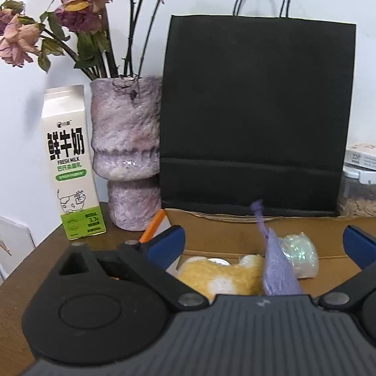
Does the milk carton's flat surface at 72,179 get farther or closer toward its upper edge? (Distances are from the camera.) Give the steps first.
Normal (right, down, forward): (0.41, 0.33, -0.85)
Result: closer
